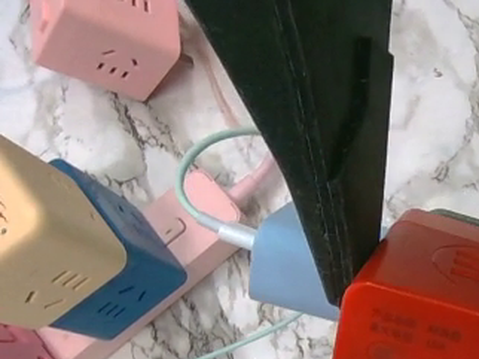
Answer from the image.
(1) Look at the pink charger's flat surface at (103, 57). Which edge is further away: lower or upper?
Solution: The lower edge
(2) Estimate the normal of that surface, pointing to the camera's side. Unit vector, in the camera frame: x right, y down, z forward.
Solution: (0.08, 0.85, -0.52)
